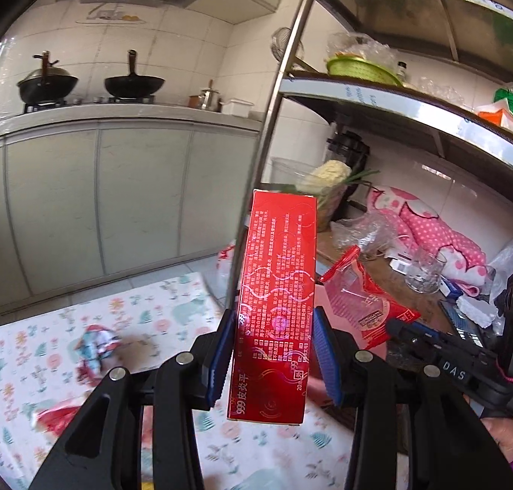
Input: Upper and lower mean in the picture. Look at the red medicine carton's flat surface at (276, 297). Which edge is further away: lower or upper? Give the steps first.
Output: Normal (right, down, forward): (-0.02, -0.36, -0.93)
Result: Upper
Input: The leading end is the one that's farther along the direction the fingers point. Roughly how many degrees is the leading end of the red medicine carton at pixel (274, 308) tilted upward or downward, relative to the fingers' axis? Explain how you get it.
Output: Ends: upper (282, 191); lower (266, 423)
Axis, lower to upper (right, down, forward): (0.09, -0.93, 0.35)
Fingers: (0.07, -0.22, 0.97)
Result: 56 degrees up
